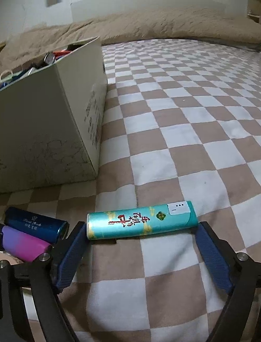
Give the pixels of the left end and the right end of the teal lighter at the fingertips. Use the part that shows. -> (86, 228) and (196, 211)
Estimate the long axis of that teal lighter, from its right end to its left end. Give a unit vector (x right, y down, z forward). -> [-0.99, 0.14, 0.01]
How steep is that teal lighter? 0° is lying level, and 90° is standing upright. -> 4 degrees
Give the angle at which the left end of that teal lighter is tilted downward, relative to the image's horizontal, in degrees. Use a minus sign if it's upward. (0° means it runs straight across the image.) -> 9
